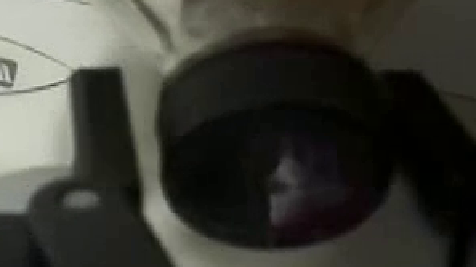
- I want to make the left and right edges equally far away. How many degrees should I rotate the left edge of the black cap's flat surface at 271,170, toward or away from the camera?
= turn it away from the camera by 7°
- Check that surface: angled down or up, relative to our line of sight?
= down
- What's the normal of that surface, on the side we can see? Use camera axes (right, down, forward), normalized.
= (0.08, 0.60, -0.79)
